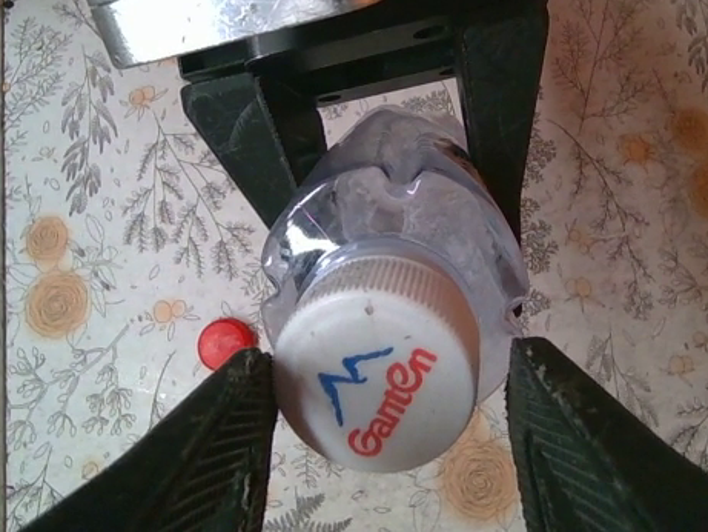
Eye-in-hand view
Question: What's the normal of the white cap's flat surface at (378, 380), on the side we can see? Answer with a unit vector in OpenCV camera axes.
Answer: [-0.15, 0.44, -0.89]

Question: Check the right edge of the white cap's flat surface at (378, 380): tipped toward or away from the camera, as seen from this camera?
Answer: Toward

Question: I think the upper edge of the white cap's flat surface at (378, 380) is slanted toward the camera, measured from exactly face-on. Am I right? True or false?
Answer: True

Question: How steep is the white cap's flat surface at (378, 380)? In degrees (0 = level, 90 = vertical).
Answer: 32 degrees

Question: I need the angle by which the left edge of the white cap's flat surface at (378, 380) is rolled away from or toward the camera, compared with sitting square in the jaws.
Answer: 6 degrees away

